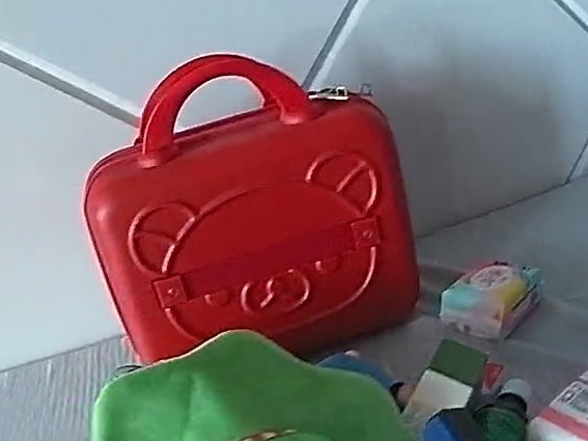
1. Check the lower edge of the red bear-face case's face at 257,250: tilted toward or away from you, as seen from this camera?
away
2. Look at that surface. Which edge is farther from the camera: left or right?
right
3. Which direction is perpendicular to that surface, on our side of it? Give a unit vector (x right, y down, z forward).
[0.21, 0.29, -0.93]
